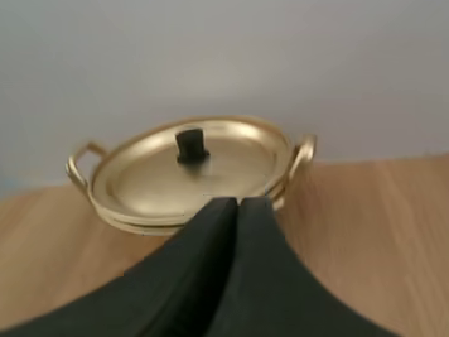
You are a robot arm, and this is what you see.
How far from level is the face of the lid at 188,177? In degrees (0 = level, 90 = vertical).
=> 2°
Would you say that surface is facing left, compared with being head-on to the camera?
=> yes
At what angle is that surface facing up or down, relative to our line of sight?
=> up by 58°
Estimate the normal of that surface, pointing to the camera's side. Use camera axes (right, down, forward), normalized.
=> x=-0.15, y=-0.84, z=-0.52
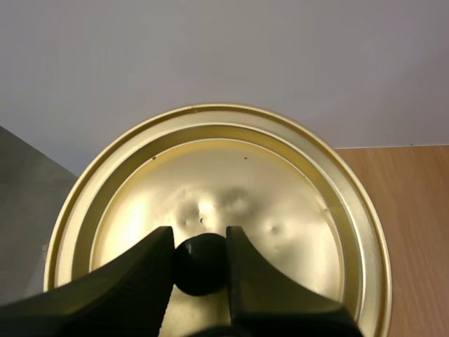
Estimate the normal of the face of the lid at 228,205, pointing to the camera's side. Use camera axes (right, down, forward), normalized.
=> x=-0.13, y=-0.30, z=-0.94
